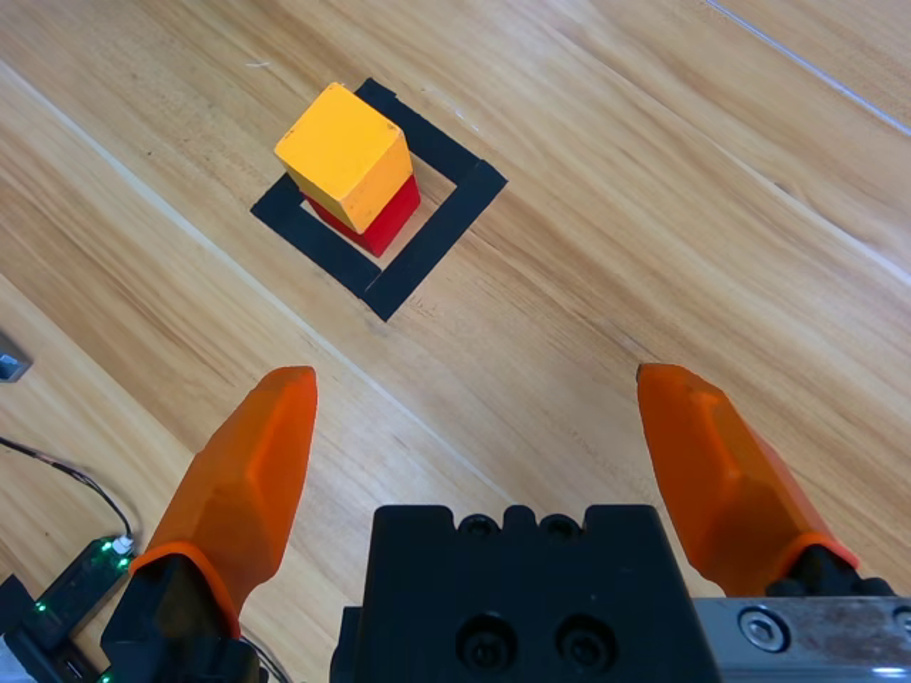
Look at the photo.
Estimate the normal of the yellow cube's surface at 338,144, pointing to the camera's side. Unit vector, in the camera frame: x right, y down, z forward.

(-0.04, -0.16, -0.99)

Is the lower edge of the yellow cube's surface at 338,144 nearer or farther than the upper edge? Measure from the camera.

Nearer

